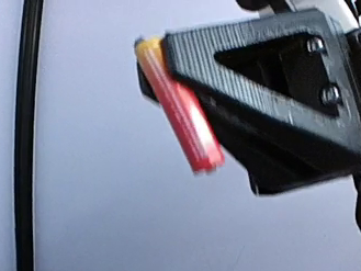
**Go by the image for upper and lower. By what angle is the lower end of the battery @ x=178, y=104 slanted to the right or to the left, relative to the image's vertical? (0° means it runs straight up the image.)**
To the right by 32 degrees.

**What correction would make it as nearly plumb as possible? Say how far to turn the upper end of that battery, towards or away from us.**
Turn it towards us by 17 degrees.

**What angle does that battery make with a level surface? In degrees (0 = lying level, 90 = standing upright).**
51 degrees.

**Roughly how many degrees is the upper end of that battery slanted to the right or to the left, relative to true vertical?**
To the left by 37 degrees.

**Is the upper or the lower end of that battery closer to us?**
The lower end.

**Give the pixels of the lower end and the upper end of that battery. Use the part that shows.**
x=216, y=169 and x=137, y=41

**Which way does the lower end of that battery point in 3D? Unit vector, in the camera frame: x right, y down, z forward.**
x=0.49, y=0.85, z=-0.17

